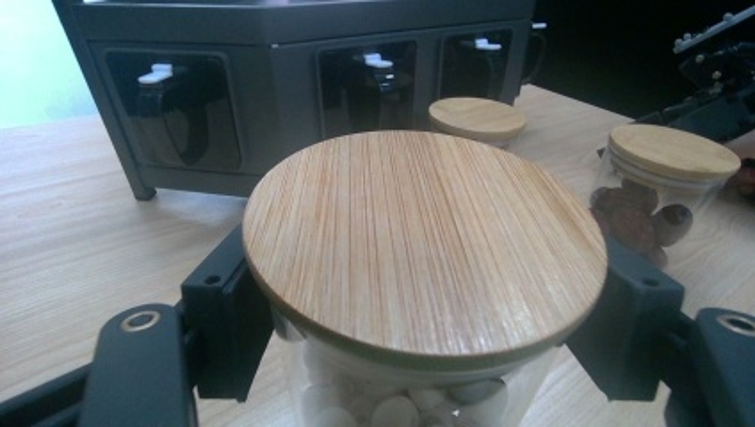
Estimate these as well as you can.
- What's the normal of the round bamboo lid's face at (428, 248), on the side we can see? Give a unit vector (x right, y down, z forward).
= (0.04, -0.80, -0.60)
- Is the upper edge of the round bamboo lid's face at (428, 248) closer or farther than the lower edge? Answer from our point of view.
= farther
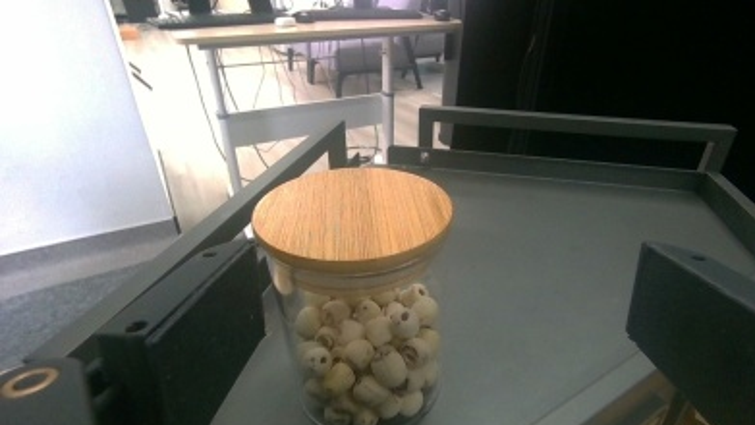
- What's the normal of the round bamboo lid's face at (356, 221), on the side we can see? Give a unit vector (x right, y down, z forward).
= (-0.02, -0.88, -0.47)
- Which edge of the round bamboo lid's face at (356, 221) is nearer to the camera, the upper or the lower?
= the lower edge
